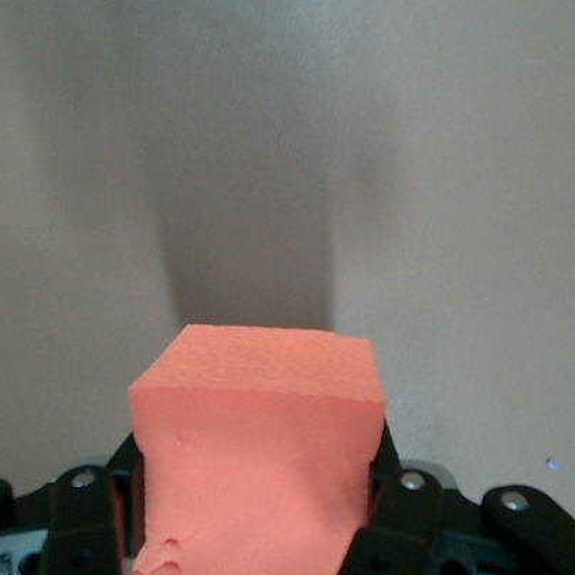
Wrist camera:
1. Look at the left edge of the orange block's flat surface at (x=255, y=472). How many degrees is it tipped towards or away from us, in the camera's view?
Away by 7 degrees.
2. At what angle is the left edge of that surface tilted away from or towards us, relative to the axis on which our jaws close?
Away by 2 degrees.
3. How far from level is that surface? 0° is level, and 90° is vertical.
4 degrees.
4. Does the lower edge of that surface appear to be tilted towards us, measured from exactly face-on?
No.
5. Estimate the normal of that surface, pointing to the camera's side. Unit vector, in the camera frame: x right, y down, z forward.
(-0.05, 0.13, -0.99)
